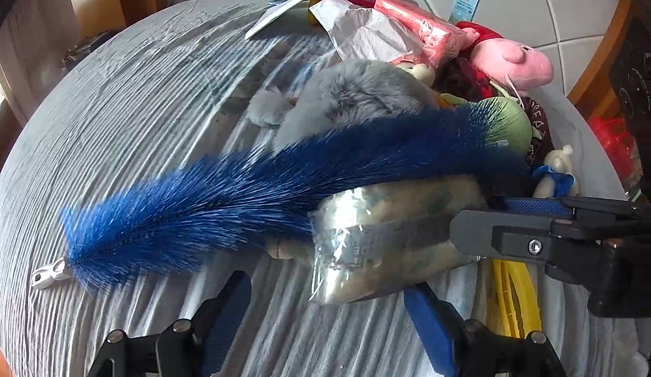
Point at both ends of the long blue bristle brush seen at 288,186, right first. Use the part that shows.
521,134 and 65,258
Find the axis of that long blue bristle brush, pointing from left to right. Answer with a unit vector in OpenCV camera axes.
(0.97, -0.25, 0.03)
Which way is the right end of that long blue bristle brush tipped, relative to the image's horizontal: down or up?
up
